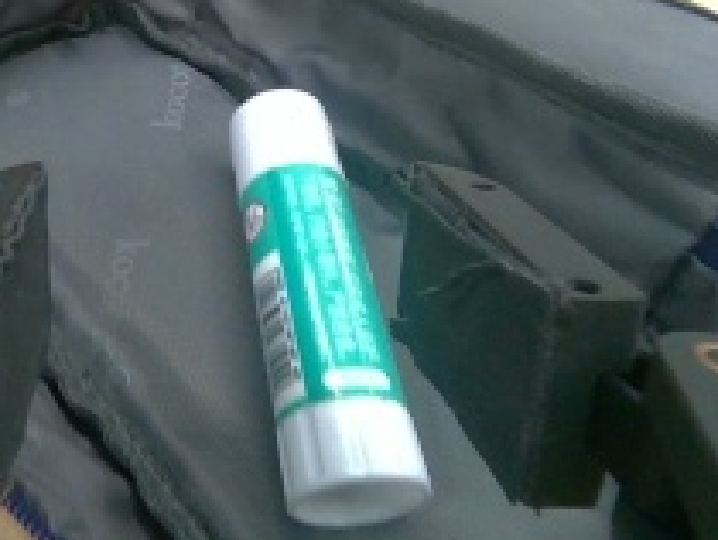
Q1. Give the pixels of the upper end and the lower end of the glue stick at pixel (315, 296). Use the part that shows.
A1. (265, 91) and (371, 523)

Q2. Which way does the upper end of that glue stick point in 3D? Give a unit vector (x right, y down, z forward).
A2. [-0.22, -0.81, 0.55]

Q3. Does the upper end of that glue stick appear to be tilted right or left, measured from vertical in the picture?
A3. Left

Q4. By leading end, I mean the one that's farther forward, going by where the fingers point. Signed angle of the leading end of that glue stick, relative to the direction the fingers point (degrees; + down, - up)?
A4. -29

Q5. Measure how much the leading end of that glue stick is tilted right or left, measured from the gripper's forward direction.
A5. Left by 4°

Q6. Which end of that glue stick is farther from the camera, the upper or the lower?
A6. The upper end

